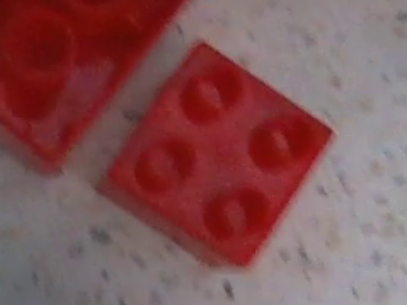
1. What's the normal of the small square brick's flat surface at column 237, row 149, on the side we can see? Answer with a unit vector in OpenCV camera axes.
x=0.28, y=-0.16, z=-0.95
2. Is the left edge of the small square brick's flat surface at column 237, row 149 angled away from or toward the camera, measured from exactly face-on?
Toward
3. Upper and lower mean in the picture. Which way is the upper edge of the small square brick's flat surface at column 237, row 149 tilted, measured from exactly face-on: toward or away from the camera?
Away
